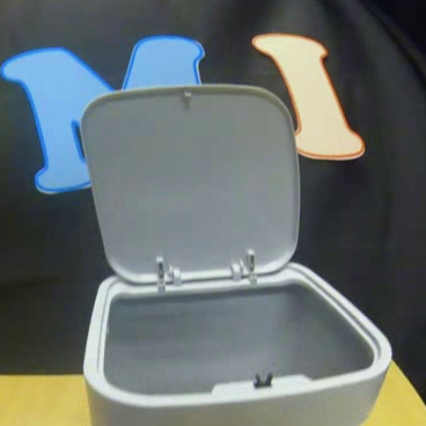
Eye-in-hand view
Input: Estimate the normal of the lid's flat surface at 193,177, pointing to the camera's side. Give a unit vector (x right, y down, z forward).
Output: (0.24, 0.26, -0.94)
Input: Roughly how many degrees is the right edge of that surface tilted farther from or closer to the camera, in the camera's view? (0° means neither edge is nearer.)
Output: 12° farther.
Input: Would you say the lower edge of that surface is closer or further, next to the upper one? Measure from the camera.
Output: Further.
